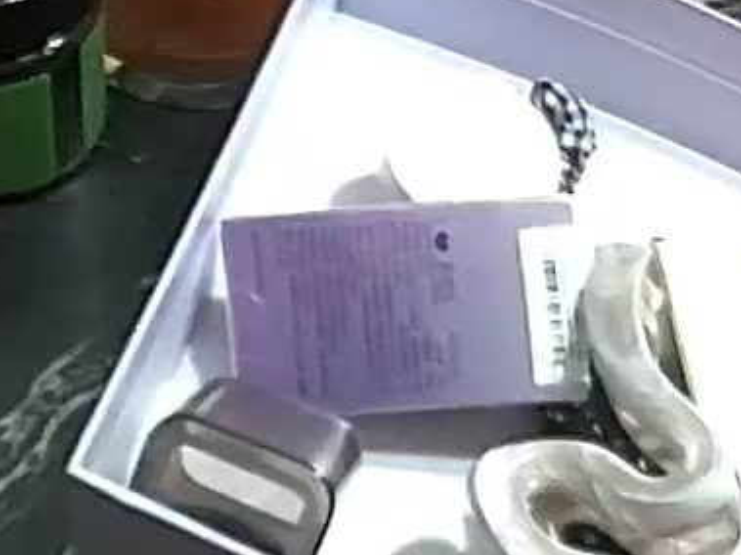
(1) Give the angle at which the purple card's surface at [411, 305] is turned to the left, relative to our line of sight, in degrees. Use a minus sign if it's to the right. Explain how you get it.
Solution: Normal (right, down, forward): (0.01, -0.07, -1.00)
Result: -2
